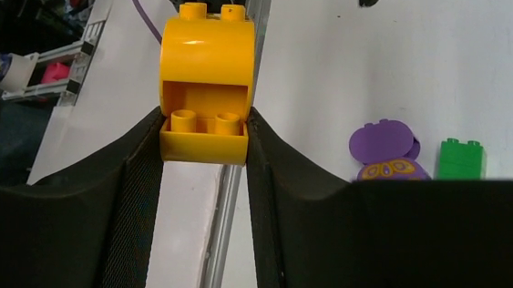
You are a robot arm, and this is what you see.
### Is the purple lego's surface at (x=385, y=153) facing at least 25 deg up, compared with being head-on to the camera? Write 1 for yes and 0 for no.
0

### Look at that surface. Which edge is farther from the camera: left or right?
the left edge

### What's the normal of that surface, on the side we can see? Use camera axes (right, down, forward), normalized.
x=-0.54, y=-0.27, z=-0.79

